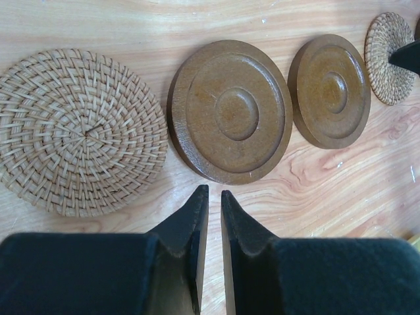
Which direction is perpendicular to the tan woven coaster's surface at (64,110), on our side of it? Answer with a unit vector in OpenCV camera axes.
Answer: [0.44, -0.01, -0.90]
